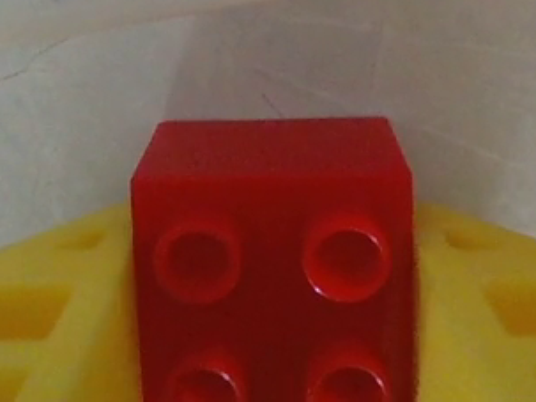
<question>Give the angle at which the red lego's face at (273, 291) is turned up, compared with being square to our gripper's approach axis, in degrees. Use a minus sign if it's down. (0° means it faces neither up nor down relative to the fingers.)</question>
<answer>23</answer>
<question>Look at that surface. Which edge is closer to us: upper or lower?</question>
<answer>the upper edge</answer>
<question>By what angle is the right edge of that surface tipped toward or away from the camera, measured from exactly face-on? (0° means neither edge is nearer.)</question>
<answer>toward the camera by 2°</answer>
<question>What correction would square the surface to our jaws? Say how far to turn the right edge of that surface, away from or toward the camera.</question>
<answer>turn it away from the camera by 2°</answer>
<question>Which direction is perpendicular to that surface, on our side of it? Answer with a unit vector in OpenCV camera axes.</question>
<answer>(-0.03, 0.35, -0.94)</answer>
